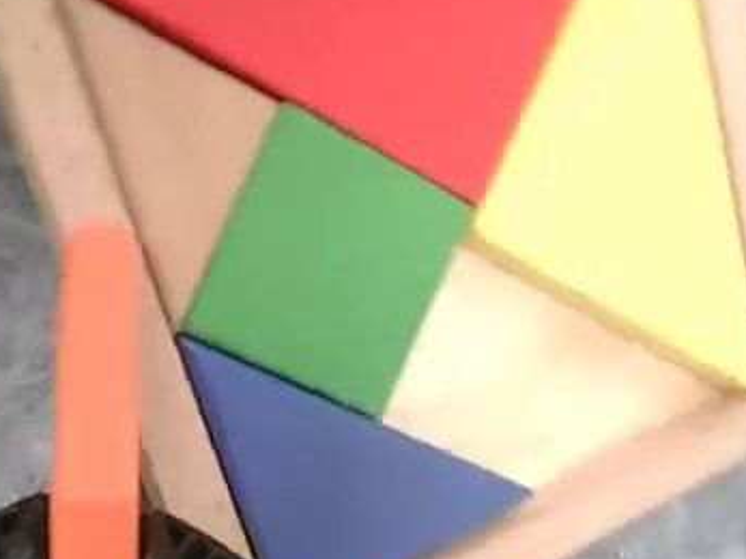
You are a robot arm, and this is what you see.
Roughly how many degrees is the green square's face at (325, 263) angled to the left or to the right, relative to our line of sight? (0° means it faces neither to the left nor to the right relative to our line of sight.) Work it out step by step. Normal (right, down, forward): (0.53, 0.08, -0.84)
Result: To the right by 30 degrees.
